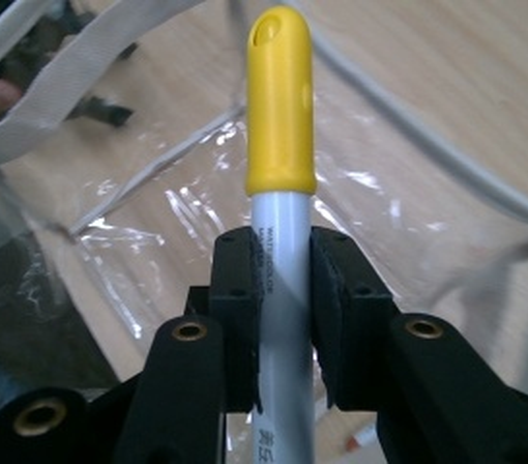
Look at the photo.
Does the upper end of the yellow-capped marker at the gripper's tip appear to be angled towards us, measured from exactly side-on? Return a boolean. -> false
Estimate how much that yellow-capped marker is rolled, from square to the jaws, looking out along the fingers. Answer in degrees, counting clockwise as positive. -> 1
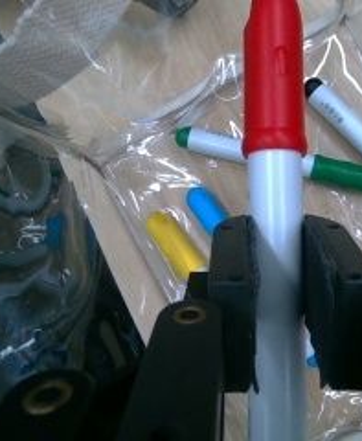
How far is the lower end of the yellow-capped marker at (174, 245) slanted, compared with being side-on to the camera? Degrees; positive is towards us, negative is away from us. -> 9
